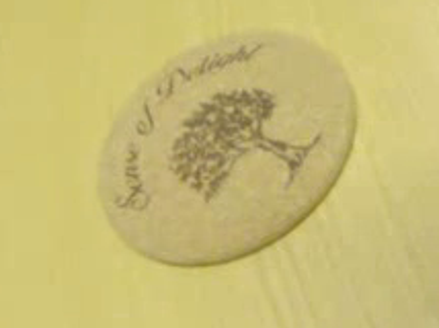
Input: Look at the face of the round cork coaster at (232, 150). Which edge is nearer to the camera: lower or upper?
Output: The lower edge
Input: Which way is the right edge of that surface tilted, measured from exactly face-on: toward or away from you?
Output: Toward me
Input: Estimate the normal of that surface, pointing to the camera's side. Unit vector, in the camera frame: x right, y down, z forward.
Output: x=-0.39, y=-0.53, z=-0.75
